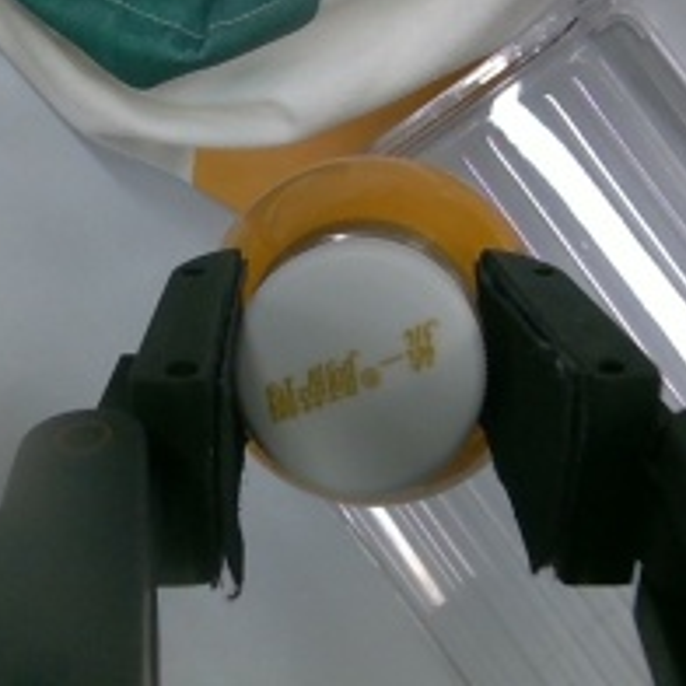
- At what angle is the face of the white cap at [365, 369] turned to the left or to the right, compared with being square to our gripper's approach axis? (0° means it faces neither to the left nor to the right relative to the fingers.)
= Left by 1 deg.
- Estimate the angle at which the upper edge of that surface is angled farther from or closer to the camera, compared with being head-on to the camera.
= Closer by 11 deg.
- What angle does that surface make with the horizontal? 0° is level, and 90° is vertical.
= 7 deg.
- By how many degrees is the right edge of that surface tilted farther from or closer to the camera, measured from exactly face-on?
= Farther by 5 deg.
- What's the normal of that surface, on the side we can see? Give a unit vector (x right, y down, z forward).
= [0.05, 0.16, -0.99]
